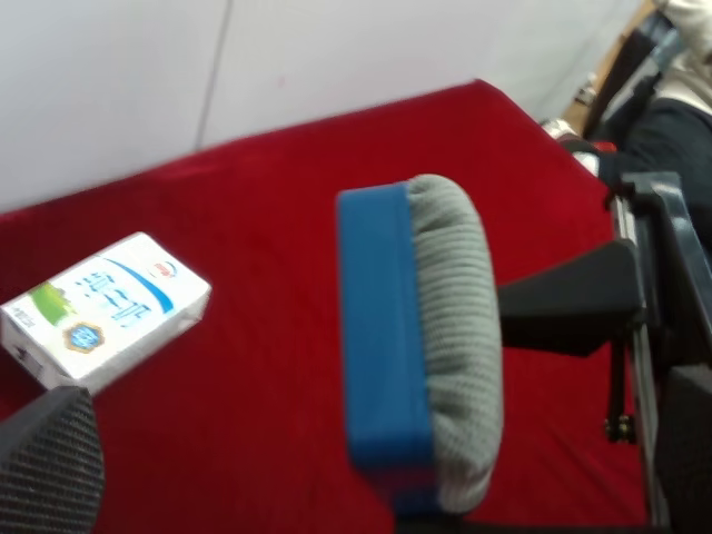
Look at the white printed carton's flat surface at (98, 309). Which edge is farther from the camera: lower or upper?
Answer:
the upper edge
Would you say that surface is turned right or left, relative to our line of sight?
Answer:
right
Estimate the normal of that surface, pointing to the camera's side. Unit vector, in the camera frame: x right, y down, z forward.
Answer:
[0.41, -0.63, -0.67]
